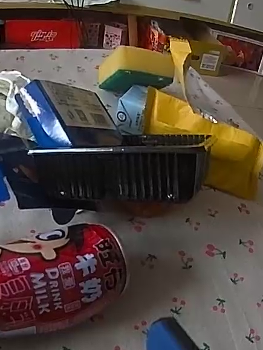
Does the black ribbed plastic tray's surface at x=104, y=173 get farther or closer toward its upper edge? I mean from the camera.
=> Closer
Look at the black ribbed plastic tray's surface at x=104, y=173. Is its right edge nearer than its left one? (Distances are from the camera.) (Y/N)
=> Y
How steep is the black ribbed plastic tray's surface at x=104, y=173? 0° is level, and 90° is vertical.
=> 78 degrees
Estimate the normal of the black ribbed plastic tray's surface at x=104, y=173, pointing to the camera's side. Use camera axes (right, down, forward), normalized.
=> [-0.24, 0.37, -0.90]
